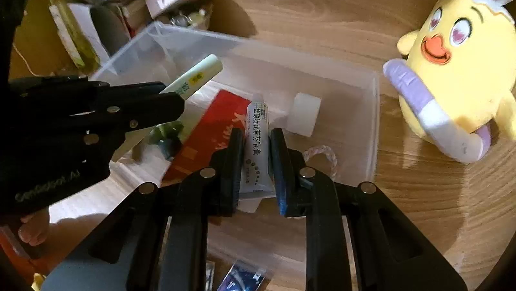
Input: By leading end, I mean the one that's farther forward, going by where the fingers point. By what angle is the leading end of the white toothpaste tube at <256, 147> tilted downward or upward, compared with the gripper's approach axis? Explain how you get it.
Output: Ends: upper <258, 94>; lower <253, 199>
Axis, lower to upper (right, down, forward): [0.04, -0.89, 0.45]
Fingers: [-0.02, -0.53, 0.85]
Result: 32 degrees up
